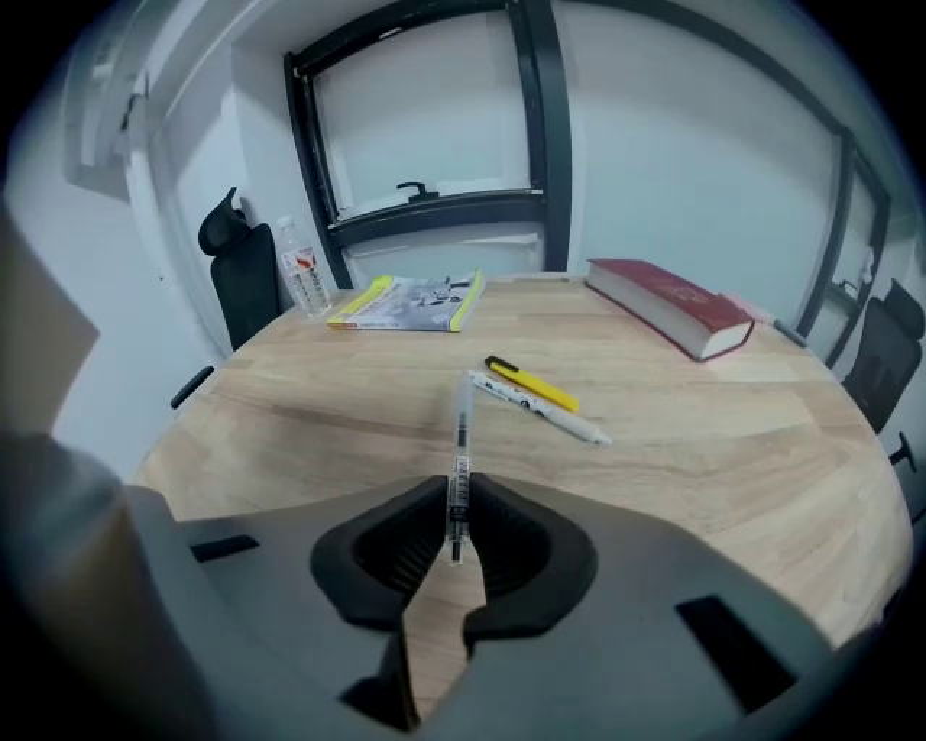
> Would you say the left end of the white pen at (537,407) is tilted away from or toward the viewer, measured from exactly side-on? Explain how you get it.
Ends: left (468,374); right (611,442)
Axis, right to left (right, down, forward): [-0.76, -0.36, 0.55]
Result: Away from the viewer
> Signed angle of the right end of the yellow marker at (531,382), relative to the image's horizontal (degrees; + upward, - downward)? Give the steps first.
Ends: right (578,407); left (485,359)
Result: -27
